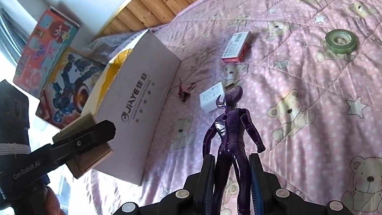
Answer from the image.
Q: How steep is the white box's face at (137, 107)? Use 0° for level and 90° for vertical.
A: 89 degrees
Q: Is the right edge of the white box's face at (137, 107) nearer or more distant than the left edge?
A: more distant
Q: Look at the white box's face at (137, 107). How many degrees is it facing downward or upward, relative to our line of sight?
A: 9 degrees up
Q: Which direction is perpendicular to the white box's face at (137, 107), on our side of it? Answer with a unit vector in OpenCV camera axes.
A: [0.75, -0.13, -0.65]
